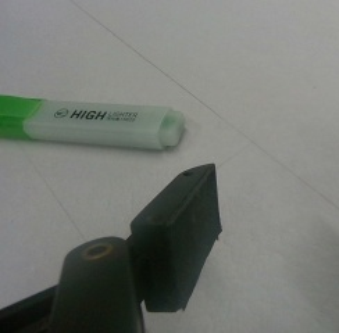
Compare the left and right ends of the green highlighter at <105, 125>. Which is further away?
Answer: left
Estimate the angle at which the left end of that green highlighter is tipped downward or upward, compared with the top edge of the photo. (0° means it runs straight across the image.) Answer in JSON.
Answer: {"direction": "up", "degrees": 5}
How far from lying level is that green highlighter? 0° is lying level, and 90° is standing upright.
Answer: 1°
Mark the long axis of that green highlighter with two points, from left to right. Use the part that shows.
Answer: <0, 116> and <183, 132>
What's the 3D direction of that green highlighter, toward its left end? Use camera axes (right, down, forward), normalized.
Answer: (-0.90, -0.09, 0.42)
